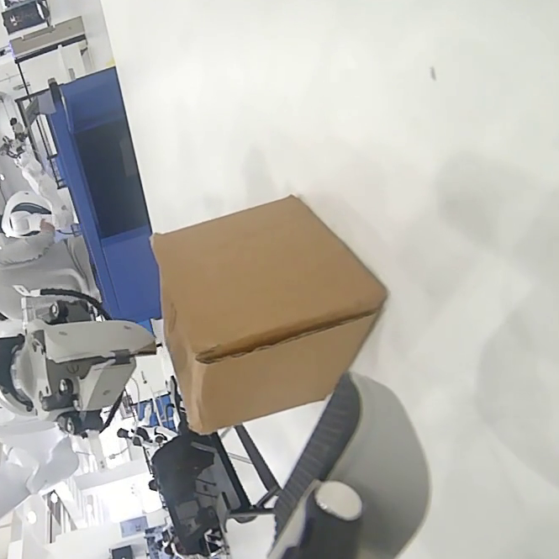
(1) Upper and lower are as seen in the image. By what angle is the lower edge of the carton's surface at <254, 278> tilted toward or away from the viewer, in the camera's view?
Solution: 46 deg toward
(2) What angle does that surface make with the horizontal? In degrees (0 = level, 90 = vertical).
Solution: 89 deg
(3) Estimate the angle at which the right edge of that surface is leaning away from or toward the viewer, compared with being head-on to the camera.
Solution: 3 deg away
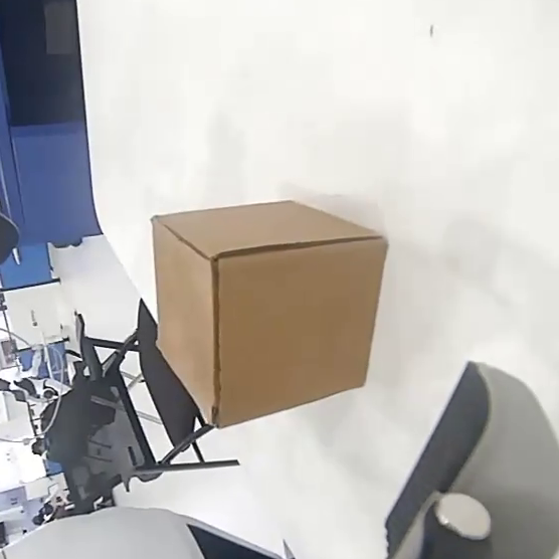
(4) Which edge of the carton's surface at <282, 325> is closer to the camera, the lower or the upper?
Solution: upper
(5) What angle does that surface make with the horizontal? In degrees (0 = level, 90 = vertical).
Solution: 88 deg
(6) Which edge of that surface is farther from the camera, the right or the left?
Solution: right
